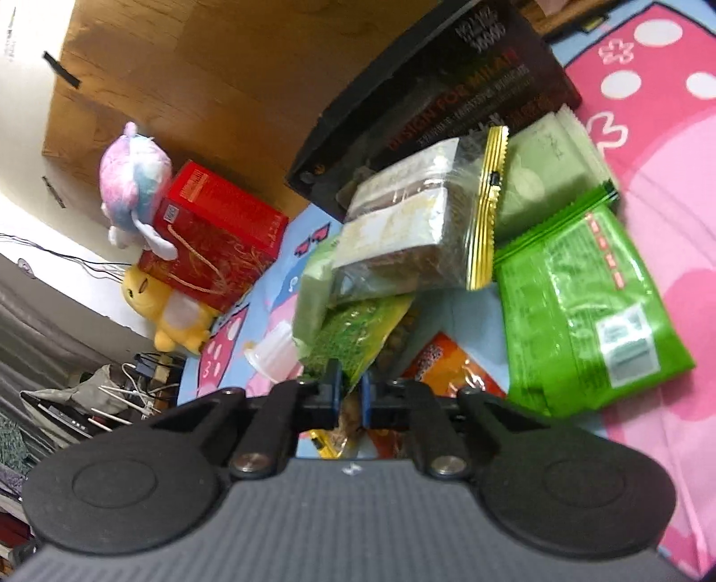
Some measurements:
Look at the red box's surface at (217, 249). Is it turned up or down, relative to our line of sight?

down

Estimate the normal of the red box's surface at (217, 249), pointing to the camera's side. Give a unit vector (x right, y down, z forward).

[-0.01, 0.76, -0.65]

